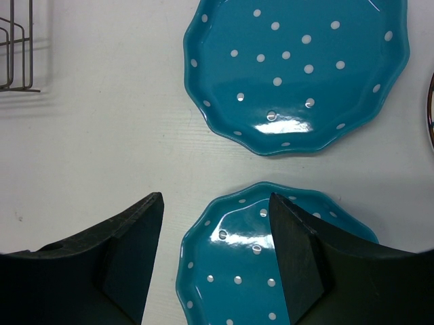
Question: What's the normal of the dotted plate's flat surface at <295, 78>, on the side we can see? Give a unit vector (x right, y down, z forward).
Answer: x=-0.32, y=0.01, z=-0.95

